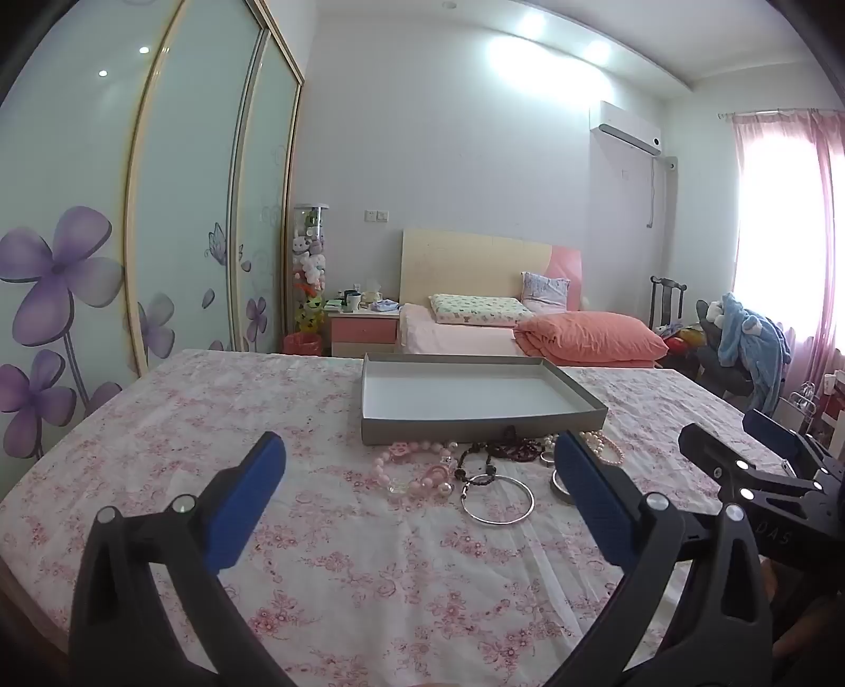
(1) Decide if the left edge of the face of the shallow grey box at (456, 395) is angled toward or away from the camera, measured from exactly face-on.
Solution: Toward the camera.
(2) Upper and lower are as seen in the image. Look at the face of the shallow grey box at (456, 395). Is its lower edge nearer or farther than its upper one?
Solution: Nearer.
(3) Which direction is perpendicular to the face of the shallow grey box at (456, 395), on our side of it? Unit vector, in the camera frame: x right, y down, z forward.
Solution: (0.08, -0.94, -0.32)
